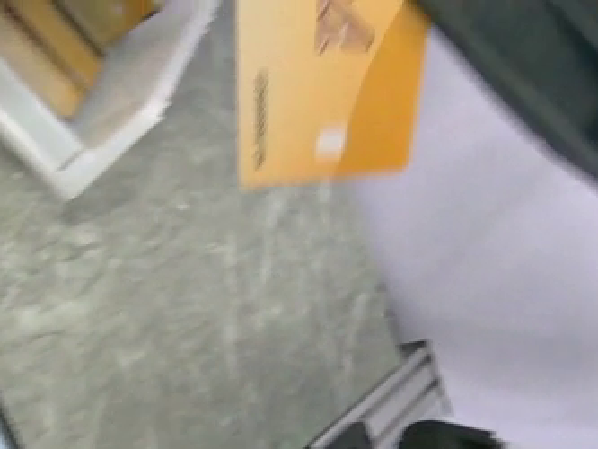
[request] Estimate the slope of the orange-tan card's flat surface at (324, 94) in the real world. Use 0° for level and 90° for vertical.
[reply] 52 deg.
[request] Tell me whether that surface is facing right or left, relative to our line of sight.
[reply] Right.
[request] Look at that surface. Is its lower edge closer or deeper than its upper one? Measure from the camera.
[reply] Deeper.
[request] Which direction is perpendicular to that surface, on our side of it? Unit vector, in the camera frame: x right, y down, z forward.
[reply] x=0.35, y=0.39, z=-0.85
